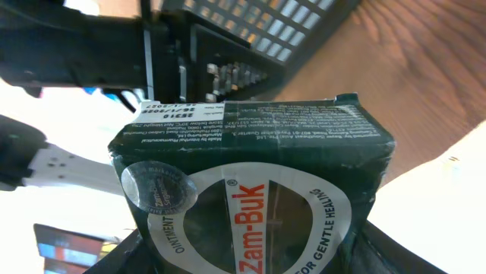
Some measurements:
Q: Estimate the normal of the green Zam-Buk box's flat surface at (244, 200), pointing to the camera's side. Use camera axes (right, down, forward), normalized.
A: x=0.01, y=0.48, z=-0.88
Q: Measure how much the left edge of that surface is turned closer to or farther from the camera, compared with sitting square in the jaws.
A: 0 degrees
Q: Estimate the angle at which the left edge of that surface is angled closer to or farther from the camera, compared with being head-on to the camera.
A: 1 degree closer
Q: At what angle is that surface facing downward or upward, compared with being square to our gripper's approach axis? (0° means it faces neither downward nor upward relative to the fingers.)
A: 4 degrees down
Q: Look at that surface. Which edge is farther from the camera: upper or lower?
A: Lower
